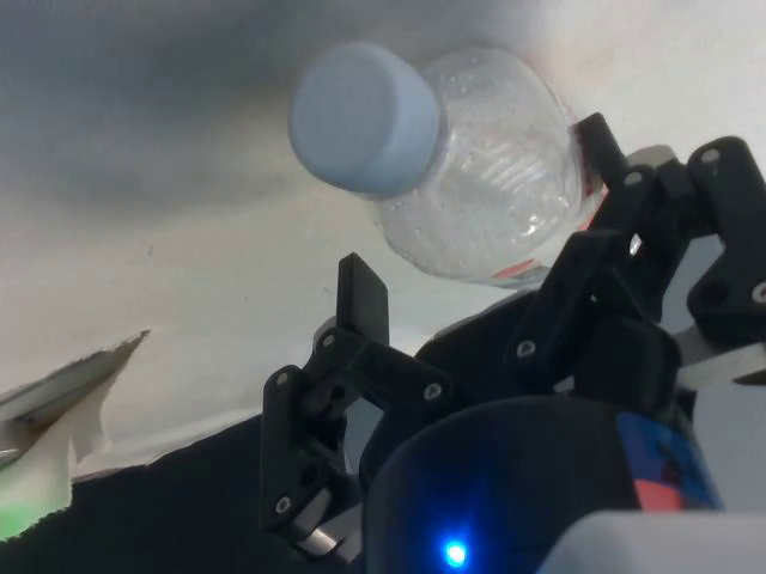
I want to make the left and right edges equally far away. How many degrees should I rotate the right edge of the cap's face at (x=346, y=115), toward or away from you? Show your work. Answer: Normal (right, down, forward): x=-0.39, y=0.20, z=-0.90
Result: Turn it away from me by 25°.
